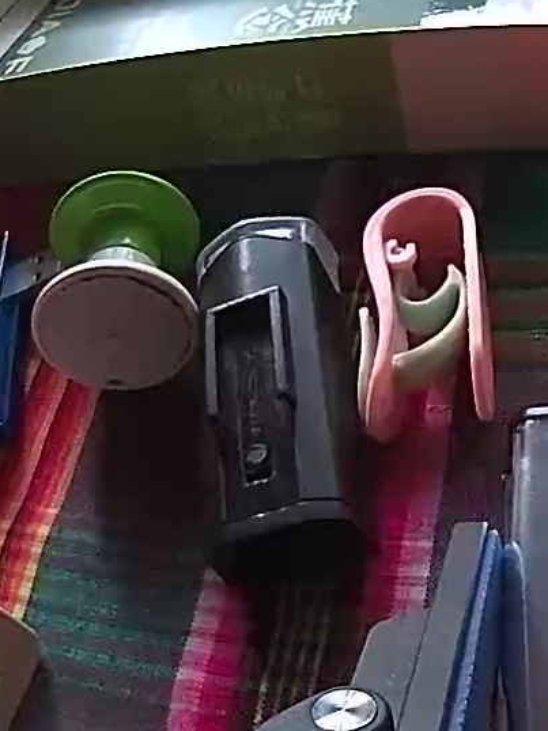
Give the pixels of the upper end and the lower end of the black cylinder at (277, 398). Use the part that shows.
(270, 216) and (293, 580)
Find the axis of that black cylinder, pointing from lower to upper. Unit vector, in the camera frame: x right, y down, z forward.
[-0.04, -0.81, 0.58]
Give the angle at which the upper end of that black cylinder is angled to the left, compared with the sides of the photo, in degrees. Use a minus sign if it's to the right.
4
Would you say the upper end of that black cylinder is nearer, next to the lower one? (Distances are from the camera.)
No.
